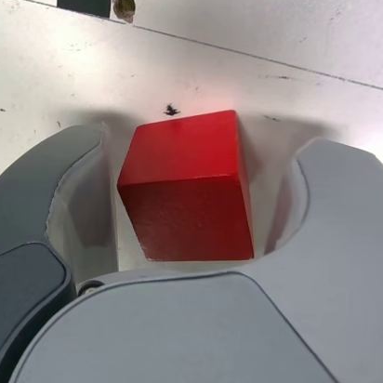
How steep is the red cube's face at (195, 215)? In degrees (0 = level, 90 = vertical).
6°
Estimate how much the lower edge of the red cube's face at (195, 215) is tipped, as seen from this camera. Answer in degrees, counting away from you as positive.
38
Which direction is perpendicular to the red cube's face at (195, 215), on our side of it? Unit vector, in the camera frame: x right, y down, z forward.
[-0.06, 0.57, -0.82]
